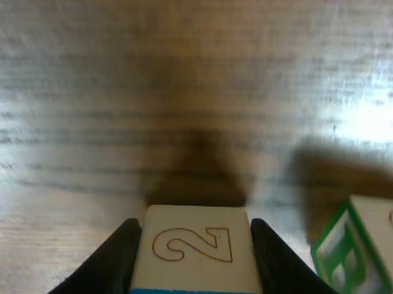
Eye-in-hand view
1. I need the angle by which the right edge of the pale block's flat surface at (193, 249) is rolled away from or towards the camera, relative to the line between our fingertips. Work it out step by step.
Normal (right, down, forward): [0.07, -0.88, -0.47]
Line between the fingertips: [1.00, 0.01, 0.01]
Result: 4° away
